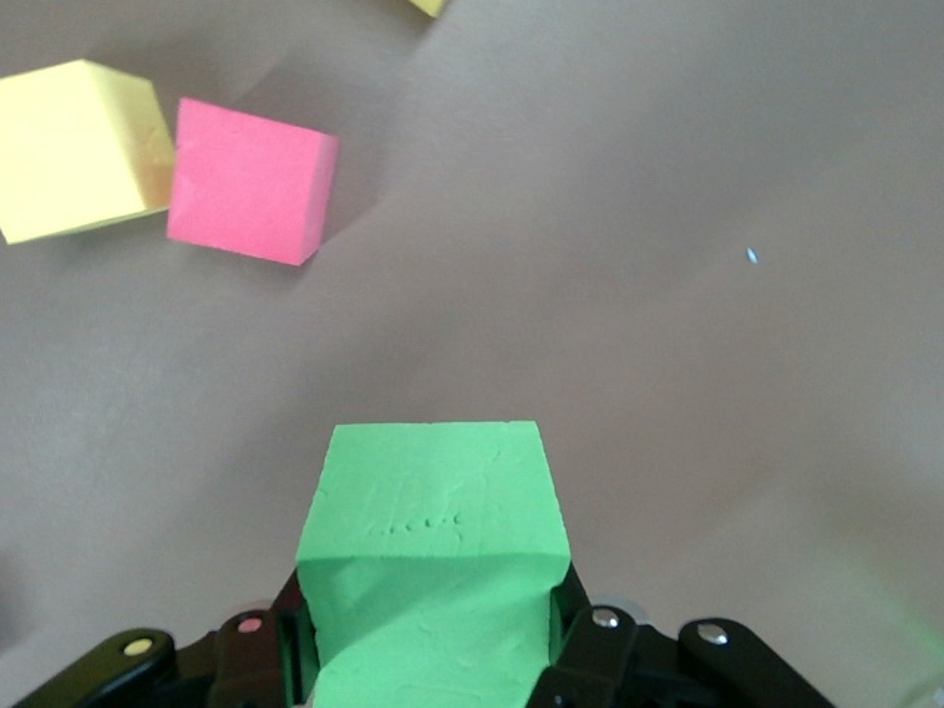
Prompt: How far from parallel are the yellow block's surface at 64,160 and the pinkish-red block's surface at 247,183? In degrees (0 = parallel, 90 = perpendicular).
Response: 2°

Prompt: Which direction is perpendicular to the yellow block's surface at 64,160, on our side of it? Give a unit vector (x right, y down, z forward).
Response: x=0.09, y=0.32, z=-0.94

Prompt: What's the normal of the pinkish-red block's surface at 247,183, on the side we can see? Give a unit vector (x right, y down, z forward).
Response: x=0.06, y=0.31, z=-0.95

